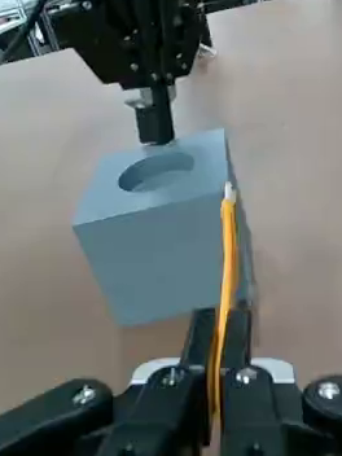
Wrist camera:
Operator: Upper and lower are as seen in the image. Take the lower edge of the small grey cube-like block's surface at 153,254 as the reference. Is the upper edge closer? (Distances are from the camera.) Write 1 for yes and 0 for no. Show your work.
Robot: Normal (right, down, forward): x=-0.04, y=0.57, z=-0.82
Result: 1
